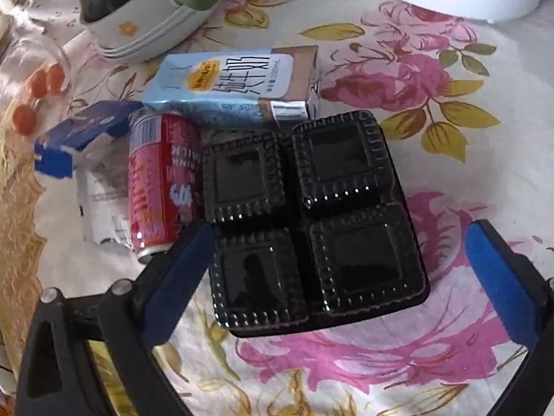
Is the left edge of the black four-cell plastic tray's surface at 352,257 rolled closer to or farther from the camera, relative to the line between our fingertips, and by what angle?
Farther by 5 deg
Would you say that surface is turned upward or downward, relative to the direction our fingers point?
Up
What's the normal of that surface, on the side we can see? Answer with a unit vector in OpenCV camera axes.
x=-0.25, y=-0.26, z=-0.93
